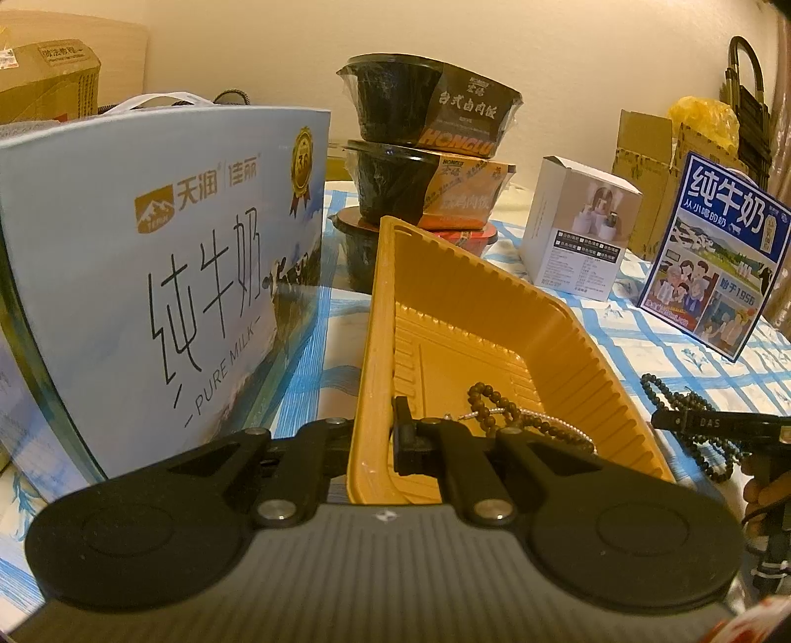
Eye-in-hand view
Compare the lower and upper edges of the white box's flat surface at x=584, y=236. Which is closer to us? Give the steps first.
Normal (right, down, forward): x=-0.14, y=0.50, z=-0.86
Result: Upper

